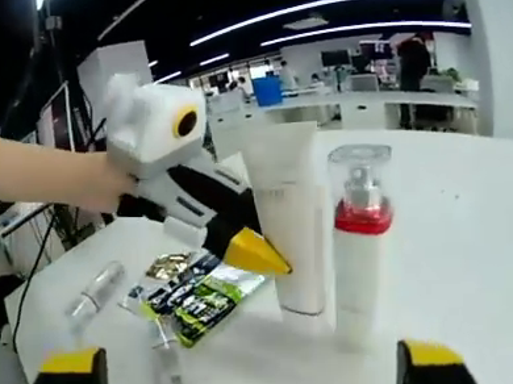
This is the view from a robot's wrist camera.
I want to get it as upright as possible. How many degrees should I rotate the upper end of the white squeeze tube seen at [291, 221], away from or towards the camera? Turn it towards the camera by 5 deg
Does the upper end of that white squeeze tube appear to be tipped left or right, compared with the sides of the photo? Left
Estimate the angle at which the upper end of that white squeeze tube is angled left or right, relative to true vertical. Left by 2 deg
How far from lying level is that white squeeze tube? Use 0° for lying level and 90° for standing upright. 85 deg
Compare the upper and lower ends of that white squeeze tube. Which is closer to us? The upper end
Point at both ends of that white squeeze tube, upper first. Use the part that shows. [270, 125] and [309, 318]
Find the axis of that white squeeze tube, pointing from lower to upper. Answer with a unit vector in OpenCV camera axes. (-0.23, -0.93, -0.27)
